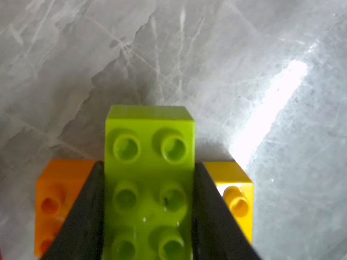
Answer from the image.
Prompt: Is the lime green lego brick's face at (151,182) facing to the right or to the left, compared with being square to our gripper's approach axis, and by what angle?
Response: right by 2°

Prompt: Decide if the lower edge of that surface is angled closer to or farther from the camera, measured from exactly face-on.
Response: farther

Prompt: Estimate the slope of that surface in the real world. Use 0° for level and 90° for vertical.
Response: 5°

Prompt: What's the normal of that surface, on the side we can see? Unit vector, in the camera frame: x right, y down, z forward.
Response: [0.12, 0.25, -0.96]

